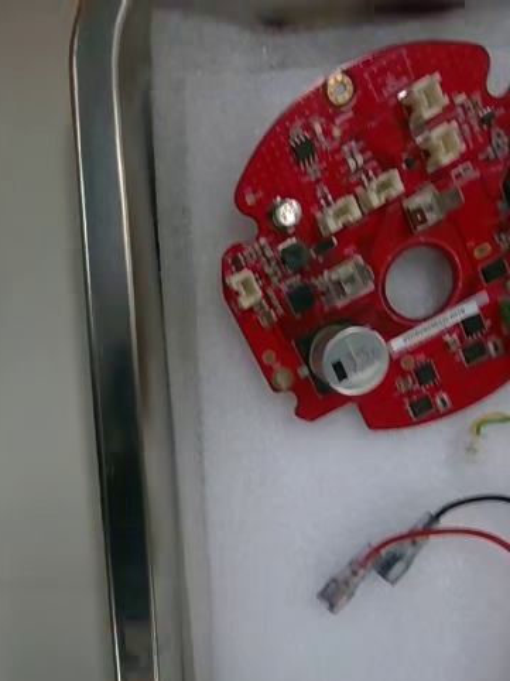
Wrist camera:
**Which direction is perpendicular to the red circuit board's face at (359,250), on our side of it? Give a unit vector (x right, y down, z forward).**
(0.16, 0.12, -0.98)

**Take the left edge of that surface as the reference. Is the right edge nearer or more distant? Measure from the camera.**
More distant.

